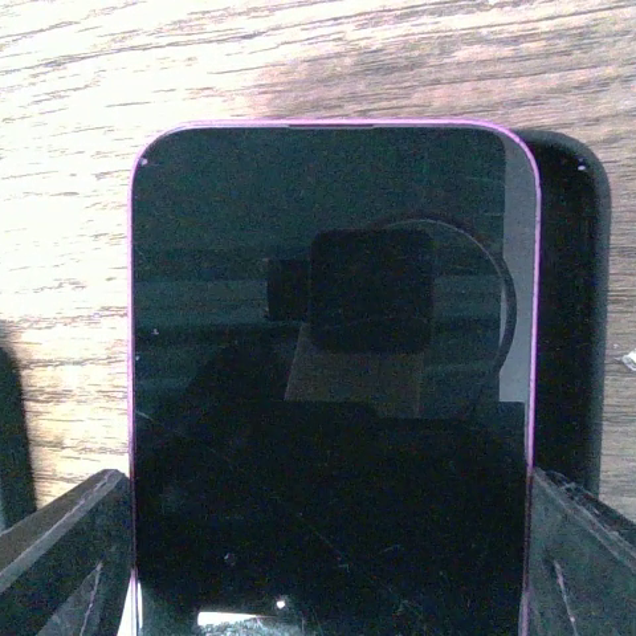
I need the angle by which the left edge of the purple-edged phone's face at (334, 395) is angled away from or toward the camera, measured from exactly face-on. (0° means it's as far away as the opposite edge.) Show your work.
Normal (right, down, forward): (-0.06, 0.03, -1.00)
Result: Away from the camera by 2 deg

